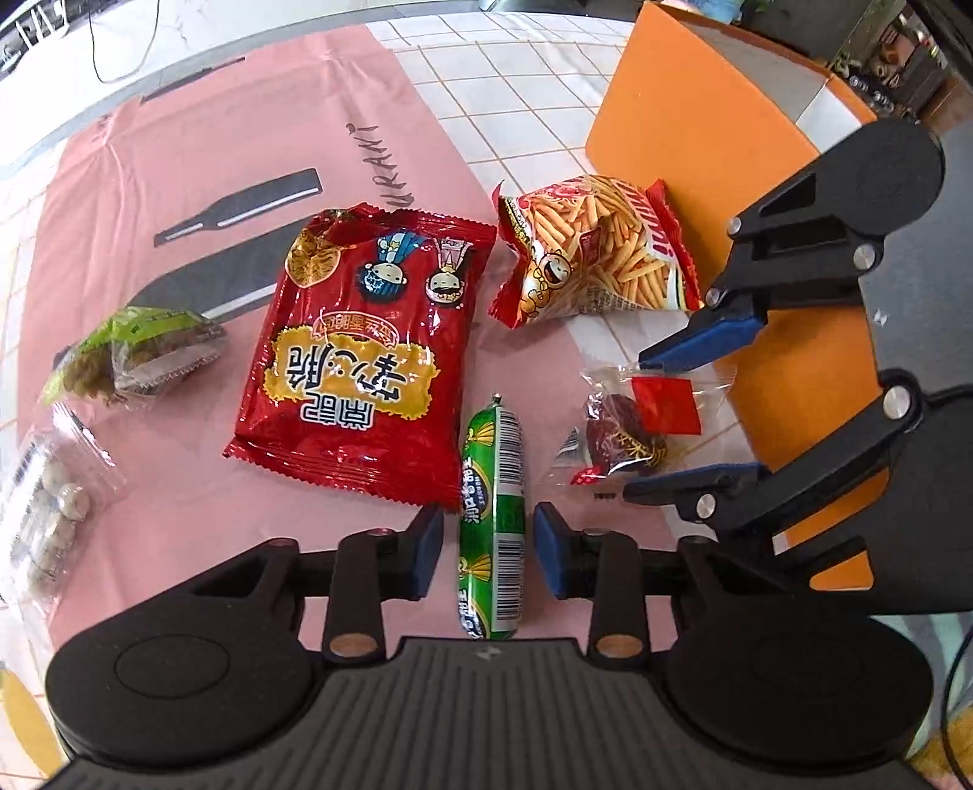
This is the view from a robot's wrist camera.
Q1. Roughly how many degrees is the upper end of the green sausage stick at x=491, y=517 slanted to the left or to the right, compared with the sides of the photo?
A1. 3 deg right

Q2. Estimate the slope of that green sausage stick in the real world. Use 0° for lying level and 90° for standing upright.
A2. 2 deg

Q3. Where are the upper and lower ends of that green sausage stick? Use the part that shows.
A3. x=498, y=395 and x=485, y=638

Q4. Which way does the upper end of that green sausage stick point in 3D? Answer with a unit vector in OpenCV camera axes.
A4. [0.05, -0.94, 0.34]

